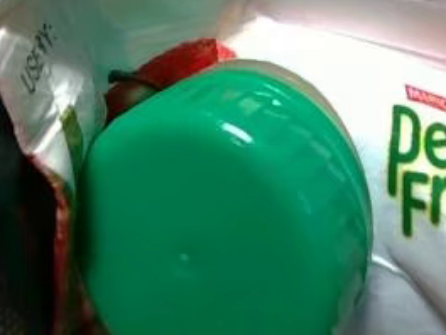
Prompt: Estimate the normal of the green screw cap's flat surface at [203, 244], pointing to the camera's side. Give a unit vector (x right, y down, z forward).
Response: x=-0.31, y=0.30, z=-0.90

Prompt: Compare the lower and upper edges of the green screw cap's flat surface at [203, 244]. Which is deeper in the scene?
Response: Lower

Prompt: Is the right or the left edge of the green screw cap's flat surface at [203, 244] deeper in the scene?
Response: Left

